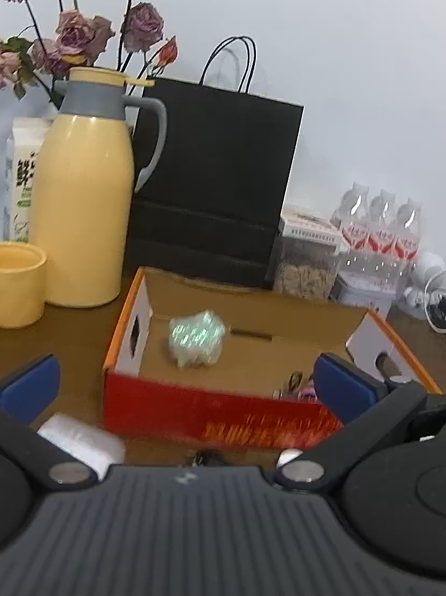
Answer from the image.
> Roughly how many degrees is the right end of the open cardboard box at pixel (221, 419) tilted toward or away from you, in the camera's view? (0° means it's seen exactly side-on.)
Away by 12°
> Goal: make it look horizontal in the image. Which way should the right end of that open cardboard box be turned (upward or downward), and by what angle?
Turn it up by 6°
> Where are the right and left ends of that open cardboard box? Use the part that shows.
(341, 428) and (100, 401)
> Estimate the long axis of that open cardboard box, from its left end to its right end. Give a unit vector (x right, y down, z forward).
(0.98, 0.16, 0.14)
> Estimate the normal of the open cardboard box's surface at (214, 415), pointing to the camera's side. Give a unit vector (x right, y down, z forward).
(0.05, 0.47, -0.88)
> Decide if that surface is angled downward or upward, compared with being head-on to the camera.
Down
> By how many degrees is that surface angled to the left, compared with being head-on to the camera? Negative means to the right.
-2
